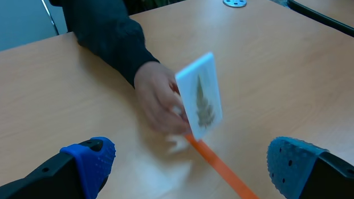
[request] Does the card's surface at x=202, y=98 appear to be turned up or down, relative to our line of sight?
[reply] down
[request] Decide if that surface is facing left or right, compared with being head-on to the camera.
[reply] right
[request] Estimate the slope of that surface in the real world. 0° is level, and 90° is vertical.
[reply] 72°
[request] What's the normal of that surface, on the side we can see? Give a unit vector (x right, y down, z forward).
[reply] [0.63, 0.29, -0.72]
